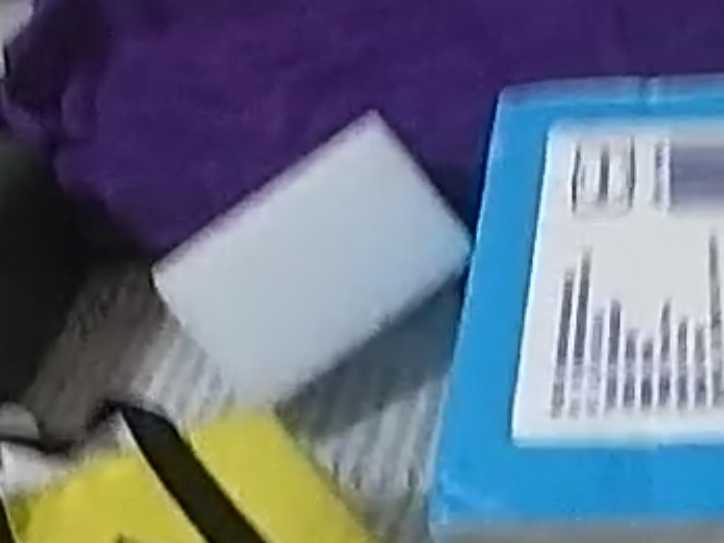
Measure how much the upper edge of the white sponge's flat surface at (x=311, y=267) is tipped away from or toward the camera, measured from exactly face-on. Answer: away by 8 degrees
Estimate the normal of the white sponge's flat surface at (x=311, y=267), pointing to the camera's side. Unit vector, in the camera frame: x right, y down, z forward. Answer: x=0.06, y=-0.14, z=-0.99
